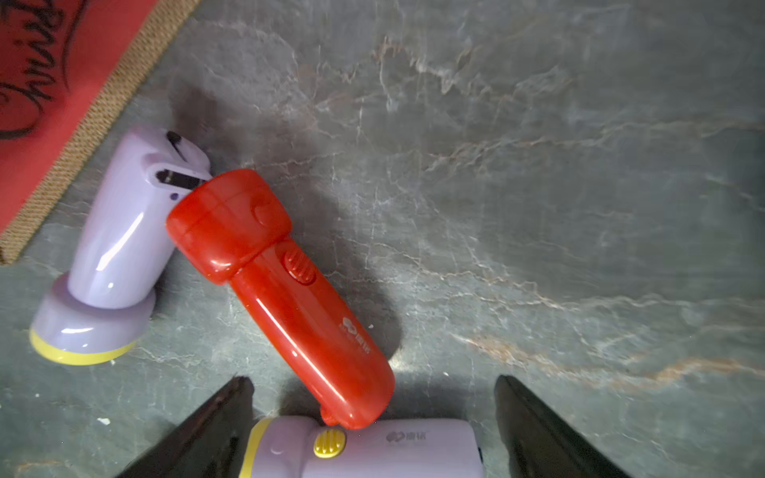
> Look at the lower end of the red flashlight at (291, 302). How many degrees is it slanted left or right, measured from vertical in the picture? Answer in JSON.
{"direction": "right", "degrees": 38}
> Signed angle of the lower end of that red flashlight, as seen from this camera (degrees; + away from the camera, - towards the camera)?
9
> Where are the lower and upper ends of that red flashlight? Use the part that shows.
(379, 416) and (200, 185)
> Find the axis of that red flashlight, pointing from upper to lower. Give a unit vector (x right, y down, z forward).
(0.59, 0.79, 0.16)
